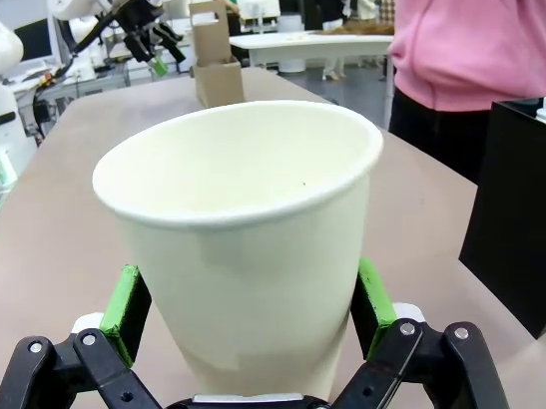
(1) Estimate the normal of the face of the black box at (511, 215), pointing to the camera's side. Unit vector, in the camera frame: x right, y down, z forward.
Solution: (-0.95, 0.21, -0.23)
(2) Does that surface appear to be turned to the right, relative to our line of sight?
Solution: No.
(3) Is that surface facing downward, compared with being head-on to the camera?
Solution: Yes.
